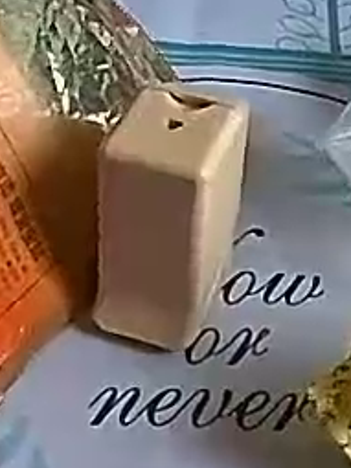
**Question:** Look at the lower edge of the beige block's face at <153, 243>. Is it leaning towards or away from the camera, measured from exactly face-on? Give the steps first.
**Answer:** Normal (right, down, forward): (-0.34, 0.64, -0.69)
Result: Away.

